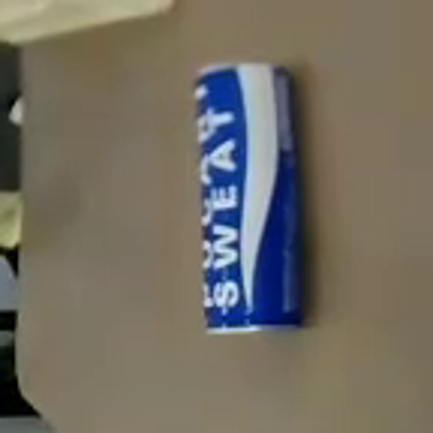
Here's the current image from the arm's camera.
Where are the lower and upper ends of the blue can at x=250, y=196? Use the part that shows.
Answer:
x=254, y=328 and x=241, y=65
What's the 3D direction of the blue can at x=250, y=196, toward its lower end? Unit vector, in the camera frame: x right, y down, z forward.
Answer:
x=0.04, y=1.00, z=-0.07
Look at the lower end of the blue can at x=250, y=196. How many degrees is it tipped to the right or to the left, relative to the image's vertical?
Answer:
To the right by 3°
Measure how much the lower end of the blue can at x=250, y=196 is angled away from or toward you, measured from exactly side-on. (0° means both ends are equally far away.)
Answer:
Toward me by 5°
